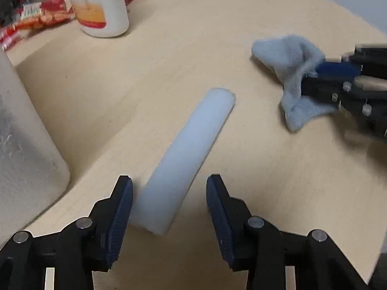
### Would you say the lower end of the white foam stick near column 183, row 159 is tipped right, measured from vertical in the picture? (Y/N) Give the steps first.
Ends: lower column 140, row 228; upper column 223, row 88
Result: N

